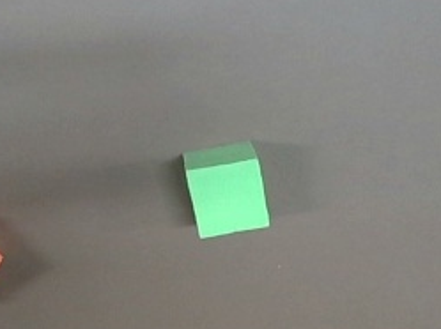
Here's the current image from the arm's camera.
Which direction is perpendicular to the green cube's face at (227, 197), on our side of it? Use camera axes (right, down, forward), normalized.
(0.05, 0.27, -0.96)
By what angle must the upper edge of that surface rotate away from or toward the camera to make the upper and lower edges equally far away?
Turn it 19 degrees away from the camera.
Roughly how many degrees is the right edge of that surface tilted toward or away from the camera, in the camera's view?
3 degrees away.
